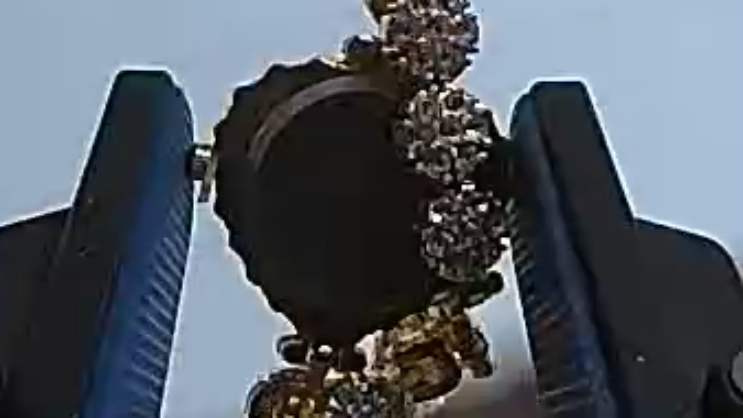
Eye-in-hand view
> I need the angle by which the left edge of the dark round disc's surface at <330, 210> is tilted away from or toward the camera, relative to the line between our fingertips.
Toward the camera by 1°.
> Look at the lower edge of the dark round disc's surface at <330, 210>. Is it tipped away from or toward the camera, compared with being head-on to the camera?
Away from the camera.
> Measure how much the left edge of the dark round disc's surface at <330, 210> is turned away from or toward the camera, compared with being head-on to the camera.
Toward the camera by 1°.
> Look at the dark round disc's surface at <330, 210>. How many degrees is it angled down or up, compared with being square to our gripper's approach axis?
Up by 22°.
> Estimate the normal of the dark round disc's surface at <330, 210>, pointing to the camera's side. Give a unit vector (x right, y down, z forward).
x=0.05, y=0.18, z=-0.98
